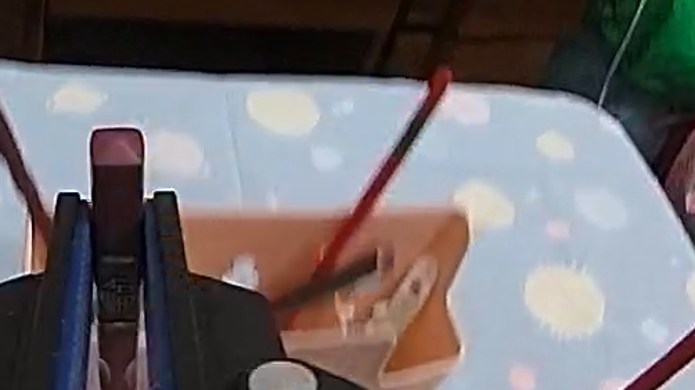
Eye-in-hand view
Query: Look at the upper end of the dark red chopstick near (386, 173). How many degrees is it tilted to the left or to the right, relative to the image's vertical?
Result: to the right by 33 deg
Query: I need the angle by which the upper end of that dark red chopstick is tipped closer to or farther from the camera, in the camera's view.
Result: closer to the camera by 9 deg
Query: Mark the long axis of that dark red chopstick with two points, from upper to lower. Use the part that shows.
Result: (450, 70) and (318, 274)
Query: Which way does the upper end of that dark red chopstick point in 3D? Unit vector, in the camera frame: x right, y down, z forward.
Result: [0.54, -0.82, -0.19]
